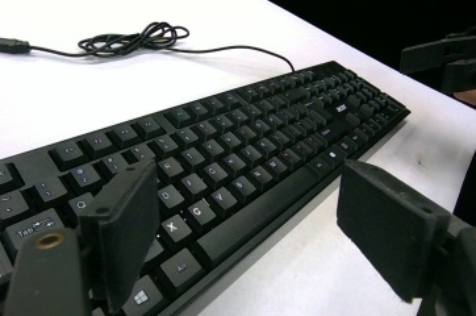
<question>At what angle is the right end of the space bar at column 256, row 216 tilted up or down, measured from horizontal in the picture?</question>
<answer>38 degrees up</answer>
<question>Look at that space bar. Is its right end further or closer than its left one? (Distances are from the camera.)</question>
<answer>further</answer>
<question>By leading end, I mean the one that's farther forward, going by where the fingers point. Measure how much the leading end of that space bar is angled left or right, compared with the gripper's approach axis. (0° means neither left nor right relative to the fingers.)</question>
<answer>45 degrees right</answer>
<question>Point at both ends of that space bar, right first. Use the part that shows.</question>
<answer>column 311, row 173 and column 199, row 260</answer>
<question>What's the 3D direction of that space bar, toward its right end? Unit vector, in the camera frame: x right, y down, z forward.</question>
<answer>[0.67, -0.36, 0.65]</answer>
